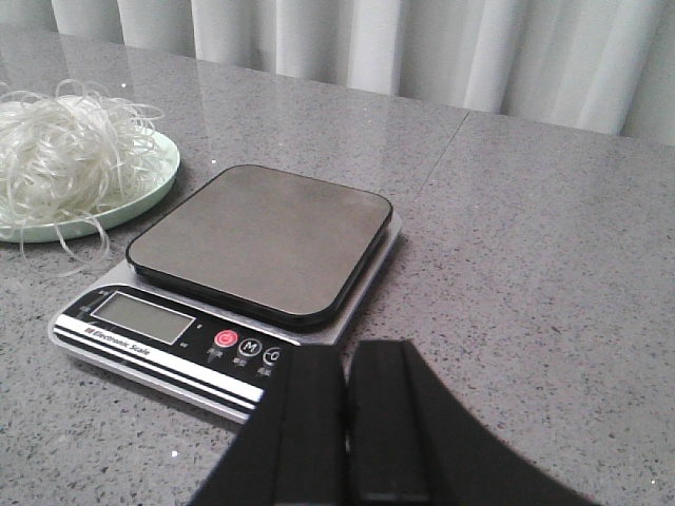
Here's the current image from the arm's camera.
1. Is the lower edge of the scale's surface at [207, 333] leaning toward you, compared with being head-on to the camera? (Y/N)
Y
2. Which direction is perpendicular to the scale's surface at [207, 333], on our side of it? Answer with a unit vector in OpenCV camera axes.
[0.01, -0.74, -0.68]
